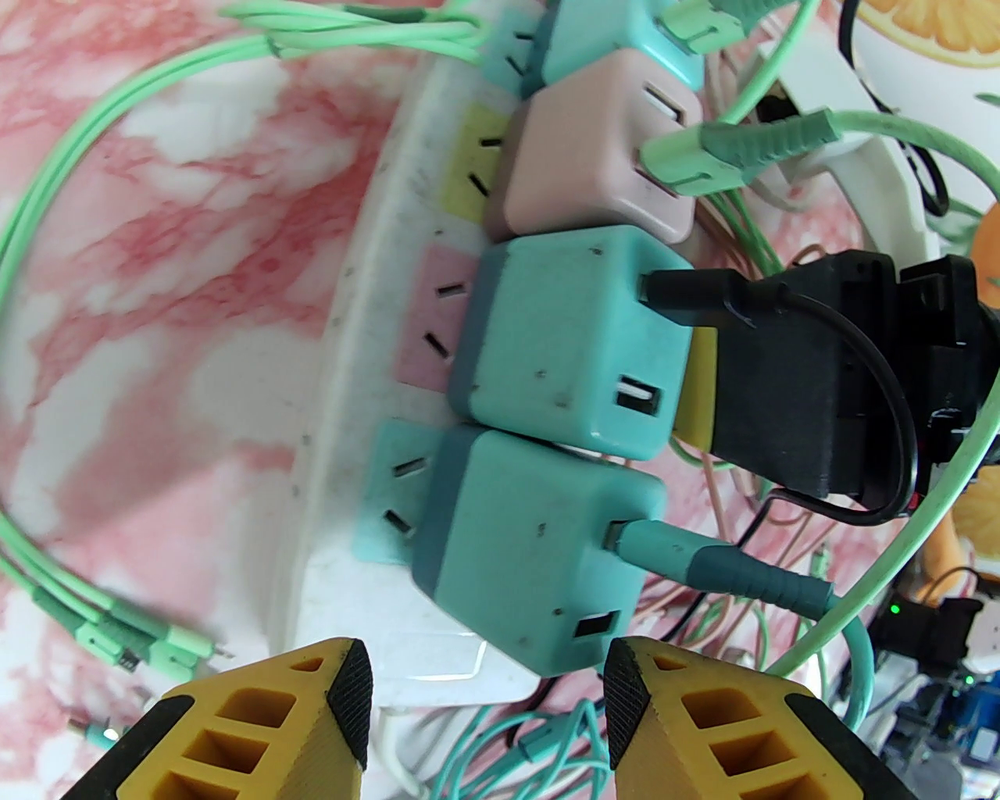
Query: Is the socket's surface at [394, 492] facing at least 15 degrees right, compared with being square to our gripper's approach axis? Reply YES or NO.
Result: YES
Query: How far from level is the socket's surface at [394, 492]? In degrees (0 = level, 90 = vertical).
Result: 2 degrees.
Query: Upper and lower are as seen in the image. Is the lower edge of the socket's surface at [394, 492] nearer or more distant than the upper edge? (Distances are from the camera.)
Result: More distant.
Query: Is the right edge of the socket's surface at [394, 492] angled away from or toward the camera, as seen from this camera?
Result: Away.
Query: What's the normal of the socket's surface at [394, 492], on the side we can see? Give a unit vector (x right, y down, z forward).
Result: (0.46, 0.08, -0.88)
